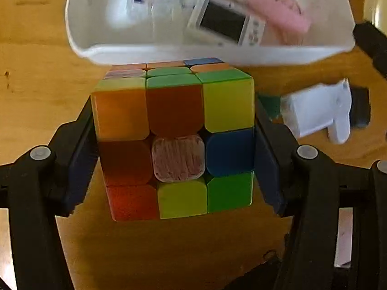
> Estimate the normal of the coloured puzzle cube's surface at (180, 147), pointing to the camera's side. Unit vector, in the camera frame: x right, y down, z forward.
x=0.13, y=0.41, z=-0.90
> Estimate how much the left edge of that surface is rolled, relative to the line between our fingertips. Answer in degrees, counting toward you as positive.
2
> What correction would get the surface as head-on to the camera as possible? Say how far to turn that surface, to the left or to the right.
Turn it 5 deg left
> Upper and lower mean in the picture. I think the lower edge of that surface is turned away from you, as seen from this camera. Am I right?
Yes
